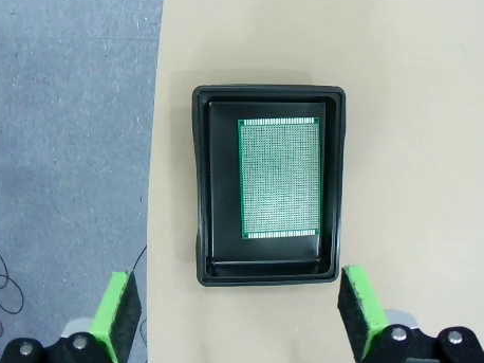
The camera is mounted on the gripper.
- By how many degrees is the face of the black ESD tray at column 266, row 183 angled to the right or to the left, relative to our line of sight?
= right by 5 deg
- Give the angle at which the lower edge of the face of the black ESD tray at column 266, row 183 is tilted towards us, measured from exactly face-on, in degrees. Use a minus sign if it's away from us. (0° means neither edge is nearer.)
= -12
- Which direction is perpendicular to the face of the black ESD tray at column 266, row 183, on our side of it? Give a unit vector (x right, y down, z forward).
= [0.03, 0.20, -0.98]
